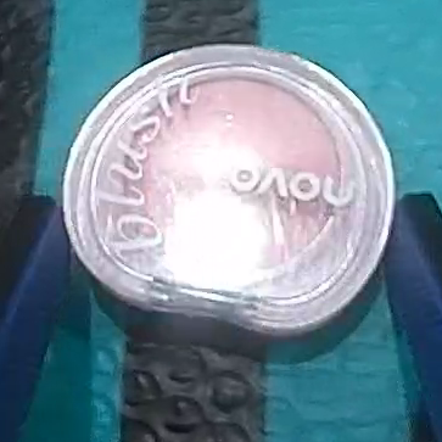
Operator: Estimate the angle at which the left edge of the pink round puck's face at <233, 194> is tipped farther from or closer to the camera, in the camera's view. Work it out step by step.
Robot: Normal (right, down, forward): x=-0.10, y=-0.31, z=-0.95
Result: farther from the camera by 5°
